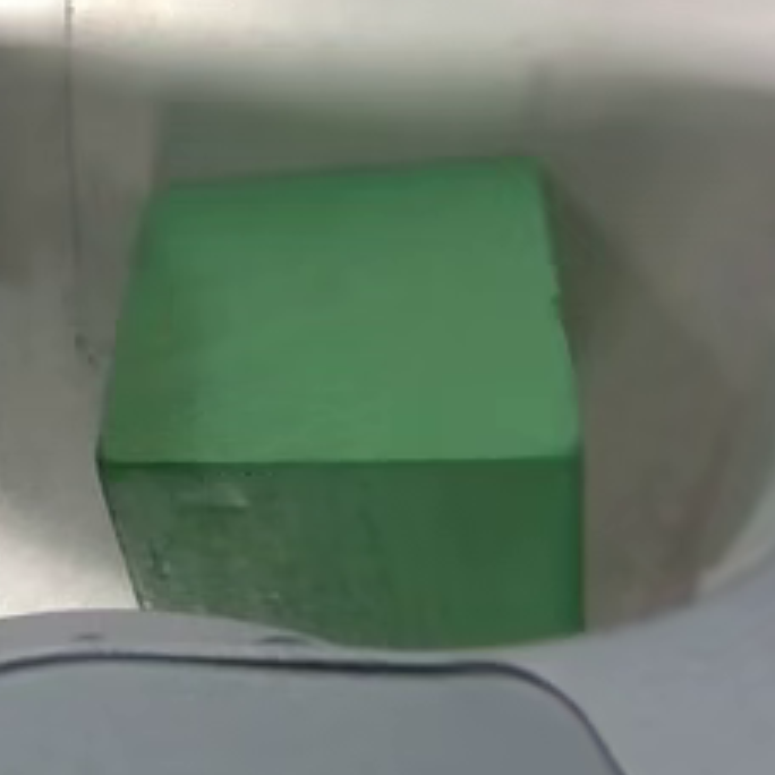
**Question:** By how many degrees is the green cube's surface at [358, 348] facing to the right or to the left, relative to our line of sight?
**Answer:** To the left by 6°

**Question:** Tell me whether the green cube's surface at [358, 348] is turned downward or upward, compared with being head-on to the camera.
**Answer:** Upward

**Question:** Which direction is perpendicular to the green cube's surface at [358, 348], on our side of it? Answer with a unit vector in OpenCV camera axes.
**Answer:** [-0.06, -0.69, -0.72]

